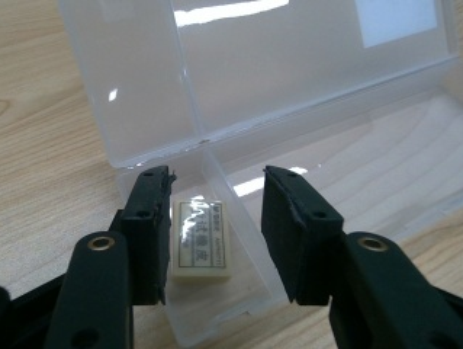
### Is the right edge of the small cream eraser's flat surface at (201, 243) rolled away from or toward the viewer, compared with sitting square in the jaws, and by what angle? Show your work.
Normal (right, down, forward): x=0.13, y=-0.58, z=-0.81
Line between the fingertips: x=0.99, y=0.00, z=0.14
Result: away from the viewer by 1 degree

